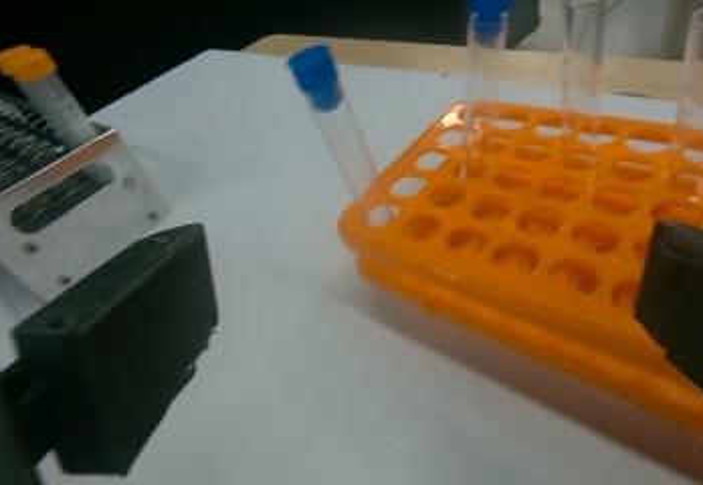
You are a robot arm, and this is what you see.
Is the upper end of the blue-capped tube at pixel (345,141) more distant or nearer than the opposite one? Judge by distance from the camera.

Nearer

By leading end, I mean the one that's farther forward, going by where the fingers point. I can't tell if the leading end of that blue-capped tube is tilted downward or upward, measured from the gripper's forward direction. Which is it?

Down

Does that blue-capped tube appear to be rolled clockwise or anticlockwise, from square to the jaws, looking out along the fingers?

Anticlockwise

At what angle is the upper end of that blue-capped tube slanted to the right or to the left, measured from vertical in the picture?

24° left

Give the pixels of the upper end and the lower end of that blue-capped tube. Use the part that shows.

(305,49) and (382,224)

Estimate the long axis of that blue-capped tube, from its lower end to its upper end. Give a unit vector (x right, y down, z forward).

[-0.33, -0.62, -0.71]

